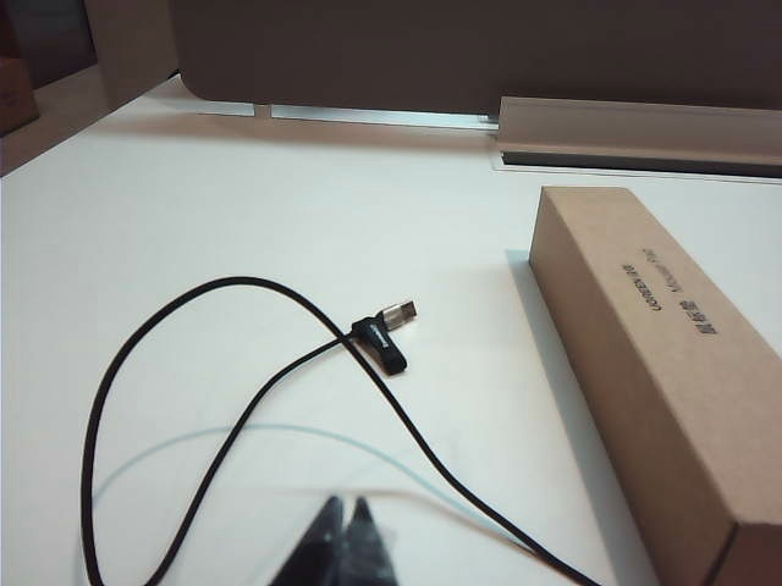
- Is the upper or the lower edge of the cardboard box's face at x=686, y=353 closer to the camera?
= the lower edge
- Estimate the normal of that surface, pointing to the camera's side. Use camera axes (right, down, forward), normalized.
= x=0.01, y=-0.84, z=-0.55
